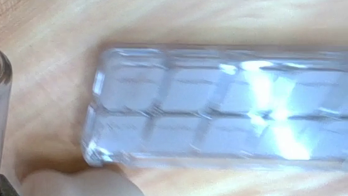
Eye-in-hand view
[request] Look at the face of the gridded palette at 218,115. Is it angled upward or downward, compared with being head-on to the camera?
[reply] Down
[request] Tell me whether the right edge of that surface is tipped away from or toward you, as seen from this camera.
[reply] Away
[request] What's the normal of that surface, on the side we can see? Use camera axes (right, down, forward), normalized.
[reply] x=0.34, y=0.54, z=-0.77
